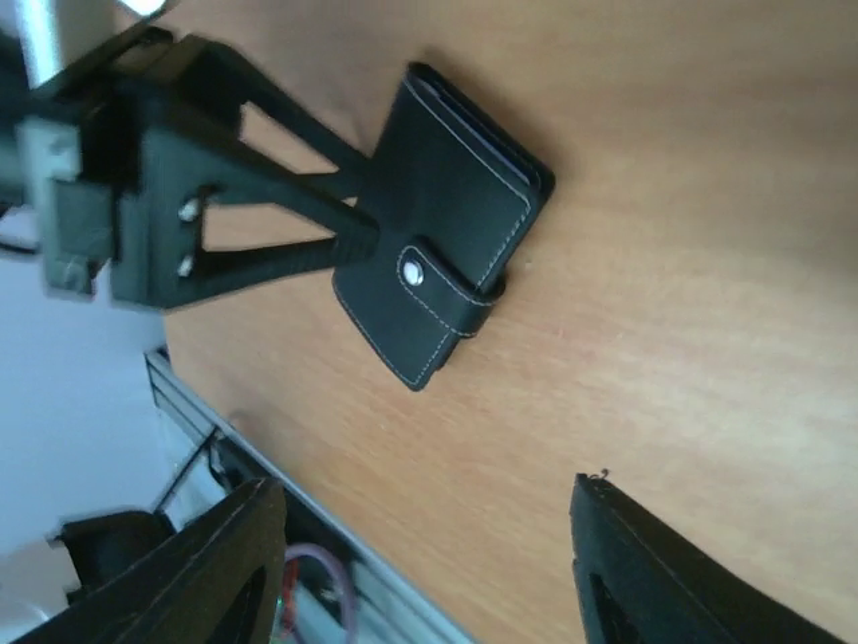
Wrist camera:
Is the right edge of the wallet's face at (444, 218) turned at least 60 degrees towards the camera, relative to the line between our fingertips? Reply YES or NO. NO
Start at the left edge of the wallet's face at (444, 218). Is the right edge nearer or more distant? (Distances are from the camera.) Nearer.
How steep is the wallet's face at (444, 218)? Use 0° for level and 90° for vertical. 3 degrees.
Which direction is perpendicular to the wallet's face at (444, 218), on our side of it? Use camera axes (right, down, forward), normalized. x=-0.72, y=0.21, z=-0.66
